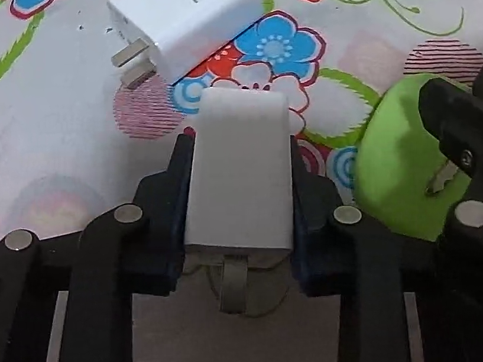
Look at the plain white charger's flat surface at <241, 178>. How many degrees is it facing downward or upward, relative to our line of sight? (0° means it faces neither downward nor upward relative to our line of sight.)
21° up
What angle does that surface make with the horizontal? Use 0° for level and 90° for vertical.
7°
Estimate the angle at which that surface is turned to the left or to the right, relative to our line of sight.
5° right
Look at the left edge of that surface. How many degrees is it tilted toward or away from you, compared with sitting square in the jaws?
2° toward
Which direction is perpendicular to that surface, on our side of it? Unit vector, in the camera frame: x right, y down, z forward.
[0.08, -0.35, -0.93]
